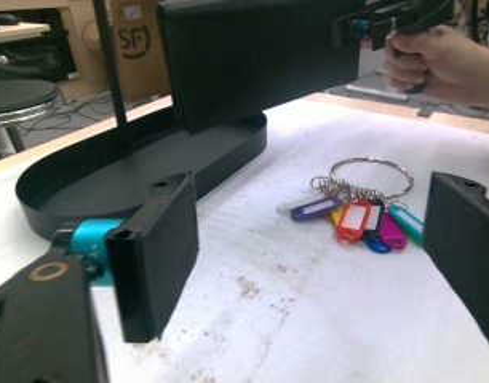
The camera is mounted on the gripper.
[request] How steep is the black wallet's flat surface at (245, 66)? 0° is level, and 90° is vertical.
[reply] 90 deg
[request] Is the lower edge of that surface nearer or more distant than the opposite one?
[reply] More distant
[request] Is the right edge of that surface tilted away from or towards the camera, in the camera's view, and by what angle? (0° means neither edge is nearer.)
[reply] Away by 30 deg
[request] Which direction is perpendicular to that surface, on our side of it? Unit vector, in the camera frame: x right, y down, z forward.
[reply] x=0.49, y=0.45, z=-0.75
